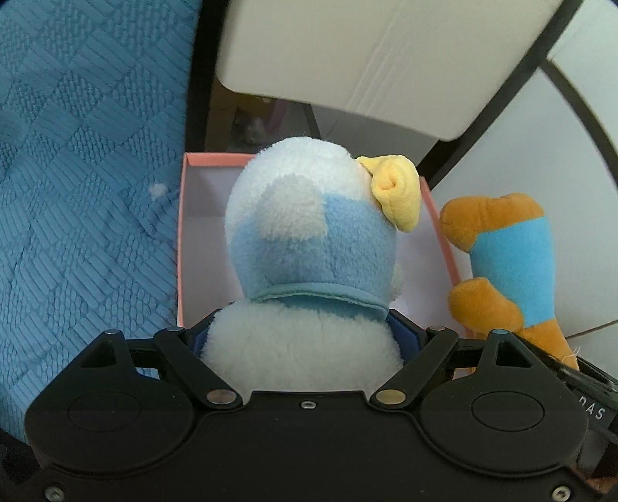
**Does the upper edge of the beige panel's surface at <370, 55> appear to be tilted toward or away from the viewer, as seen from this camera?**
Toward the viewer

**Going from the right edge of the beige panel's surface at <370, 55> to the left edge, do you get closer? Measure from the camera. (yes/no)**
Yes

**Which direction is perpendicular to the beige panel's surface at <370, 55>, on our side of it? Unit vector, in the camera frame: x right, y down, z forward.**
x=0.18, y=0.88, z=-0.44

